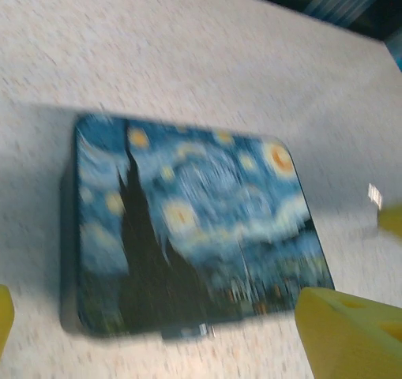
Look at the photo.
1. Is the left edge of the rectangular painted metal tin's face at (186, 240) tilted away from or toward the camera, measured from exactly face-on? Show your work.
Normal (right, down, forward): (0.52, -0.40, -0.76)
Result: toward the camera
